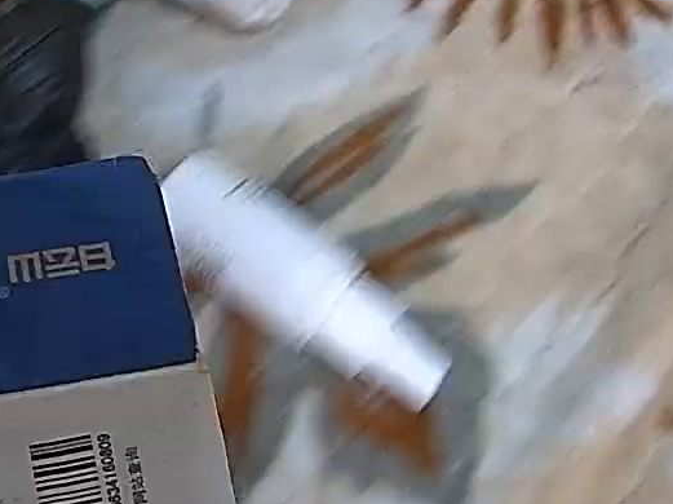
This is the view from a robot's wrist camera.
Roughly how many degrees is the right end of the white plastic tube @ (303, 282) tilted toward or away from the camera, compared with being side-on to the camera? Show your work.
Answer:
Ends: right (438, 391); left (164, 177)
Axis, left to right (right, down, forward): (0.79, 0.61, 0.02)
Result: 0 deg.
